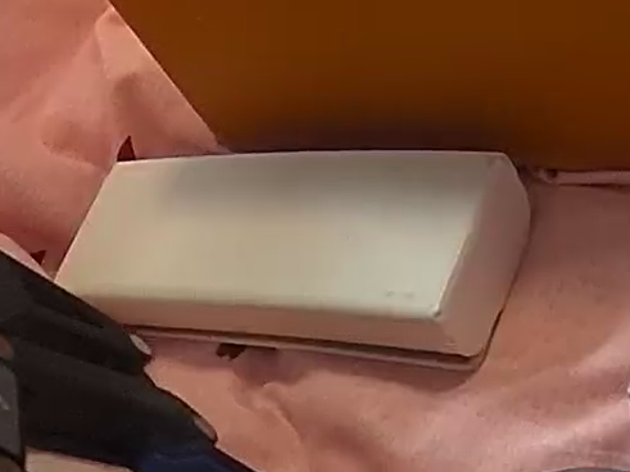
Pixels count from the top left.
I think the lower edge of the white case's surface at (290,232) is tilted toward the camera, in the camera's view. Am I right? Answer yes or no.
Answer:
Yes.
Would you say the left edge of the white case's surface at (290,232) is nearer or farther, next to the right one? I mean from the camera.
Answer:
Farther.
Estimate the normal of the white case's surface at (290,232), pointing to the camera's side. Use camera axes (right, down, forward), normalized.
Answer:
x=-0.45, y=-0.57, z=-0.69
